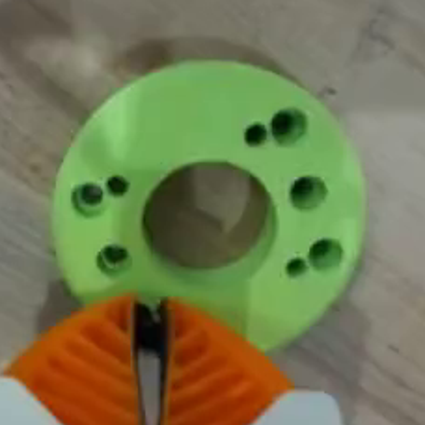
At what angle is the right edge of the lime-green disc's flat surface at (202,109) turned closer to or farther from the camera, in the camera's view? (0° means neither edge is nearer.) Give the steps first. Normal (right, down, forward): (0.12, 0.24, -0.96)
Result: 6 deg farther
